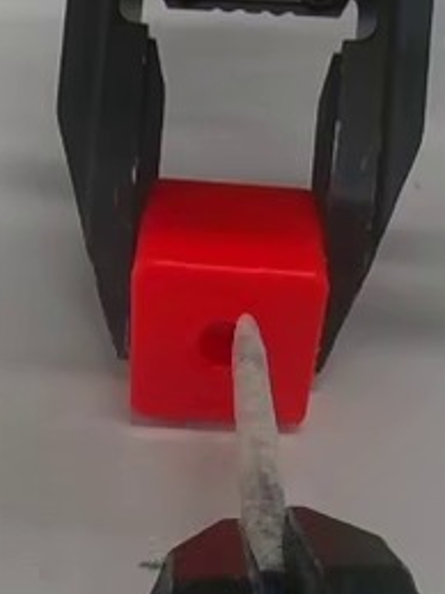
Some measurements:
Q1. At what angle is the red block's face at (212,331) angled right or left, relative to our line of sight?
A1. 0°

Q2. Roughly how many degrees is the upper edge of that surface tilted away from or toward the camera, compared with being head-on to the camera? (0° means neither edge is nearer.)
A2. 31° toward

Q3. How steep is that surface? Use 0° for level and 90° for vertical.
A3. 83°

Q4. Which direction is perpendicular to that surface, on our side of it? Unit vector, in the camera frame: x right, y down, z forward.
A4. [0.00, 0.48, -0.88]

